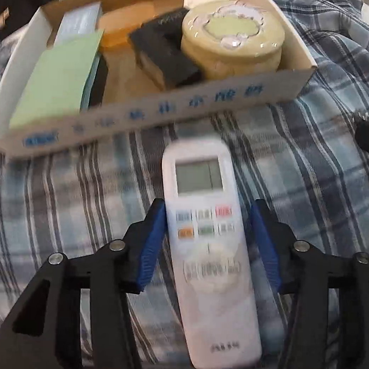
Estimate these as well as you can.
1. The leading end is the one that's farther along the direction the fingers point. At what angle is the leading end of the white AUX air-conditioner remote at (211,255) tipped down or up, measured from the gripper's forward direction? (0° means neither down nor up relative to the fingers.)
up by 53 degrees
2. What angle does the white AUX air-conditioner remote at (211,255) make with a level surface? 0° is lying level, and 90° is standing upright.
1 degree
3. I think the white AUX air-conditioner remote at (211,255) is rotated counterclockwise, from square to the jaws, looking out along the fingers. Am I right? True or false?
true
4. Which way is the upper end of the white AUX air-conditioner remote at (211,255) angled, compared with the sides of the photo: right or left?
left
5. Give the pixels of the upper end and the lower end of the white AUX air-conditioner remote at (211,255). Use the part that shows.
(191,138) and (234,367)
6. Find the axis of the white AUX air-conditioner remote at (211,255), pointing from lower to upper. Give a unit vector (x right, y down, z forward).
x=-0.14, y=-0.96, z=0.23
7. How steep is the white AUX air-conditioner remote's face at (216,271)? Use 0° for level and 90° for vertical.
2 degrees
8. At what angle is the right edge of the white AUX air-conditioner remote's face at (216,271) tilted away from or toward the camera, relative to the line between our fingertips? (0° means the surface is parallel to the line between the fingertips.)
away by 2 degrees
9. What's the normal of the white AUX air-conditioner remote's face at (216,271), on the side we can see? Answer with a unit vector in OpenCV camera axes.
x=-0.06, y=-0.19, z=-0.98
